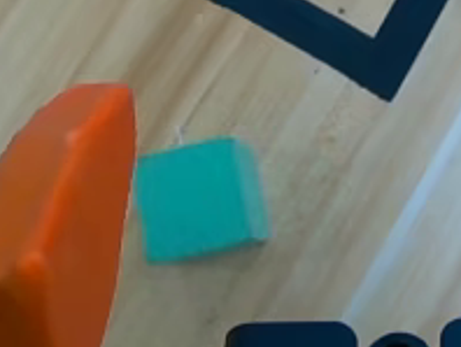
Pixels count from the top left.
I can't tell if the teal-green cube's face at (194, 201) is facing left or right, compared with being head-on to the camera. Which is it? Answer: left
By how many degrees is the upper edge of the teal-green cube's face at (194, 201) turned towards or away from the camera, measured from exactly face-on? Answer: away by 4°
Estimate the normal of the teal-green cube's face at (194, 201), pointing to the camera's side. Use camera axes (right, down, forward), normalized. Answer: x=-0.21, y=-0.09, z=-0.97
